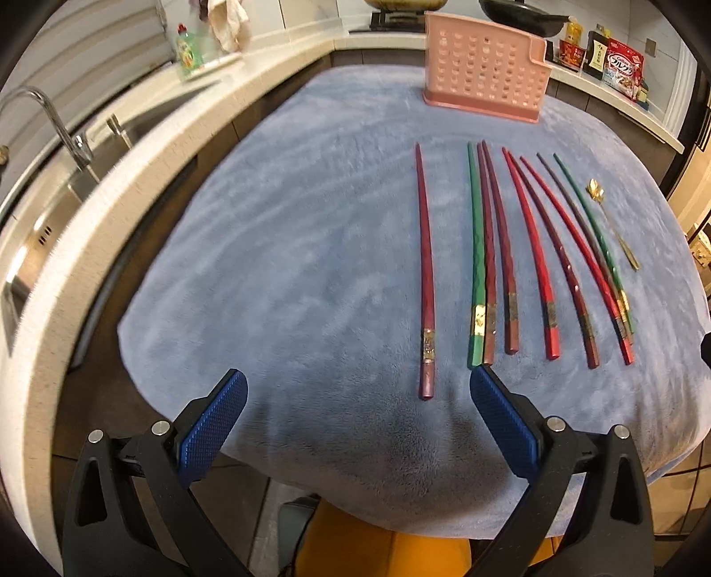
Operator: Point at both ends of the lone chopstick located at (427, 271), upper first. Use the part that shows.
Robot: (416, 144) and (426, 400)
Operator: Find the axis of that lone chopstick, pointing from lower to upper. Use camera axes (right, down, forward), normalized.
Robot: x=0.11, y=-0.86, z=0.49
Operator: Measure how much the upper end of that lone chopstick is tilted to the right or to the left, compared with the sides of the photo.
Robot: to the left by 2 deg
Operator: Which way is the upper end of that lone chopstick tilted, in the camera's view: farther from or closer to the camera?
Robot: farther from the camera
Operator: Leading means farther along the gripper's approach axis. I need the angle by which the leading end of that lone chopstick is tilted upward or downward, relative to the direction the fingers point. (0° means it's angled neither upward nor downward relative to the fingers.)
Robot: upward by 45 deg
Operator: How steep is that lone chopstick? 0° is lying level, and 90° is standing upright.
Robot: 1 deg
